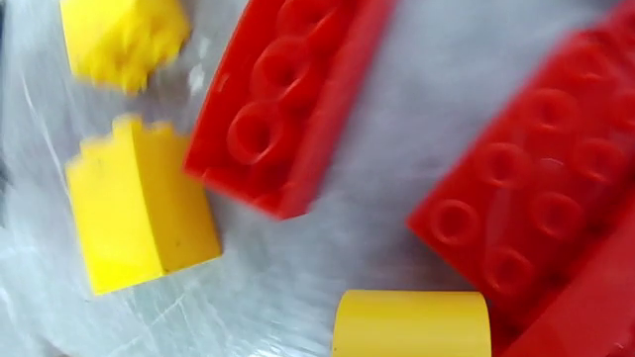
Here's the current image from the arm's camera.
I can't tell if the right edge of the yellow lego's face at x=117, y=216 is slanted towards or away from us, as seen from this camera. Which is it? towards
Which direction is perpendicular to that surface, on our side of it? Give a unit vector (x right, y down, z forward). [-0.29, -0.02, -0.96]
